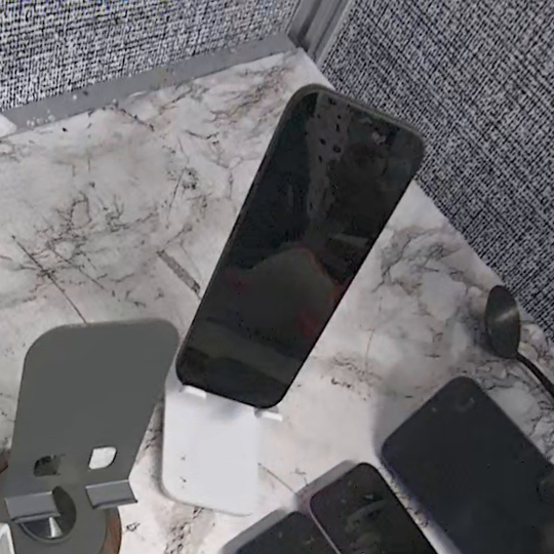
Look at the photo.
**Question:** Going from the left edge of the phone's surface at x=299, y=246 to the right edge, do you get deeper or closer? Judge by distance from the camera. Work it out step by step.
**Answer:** Normal (right, down, forward): [0.15, 0.43, -0.89]
Result: Deeper

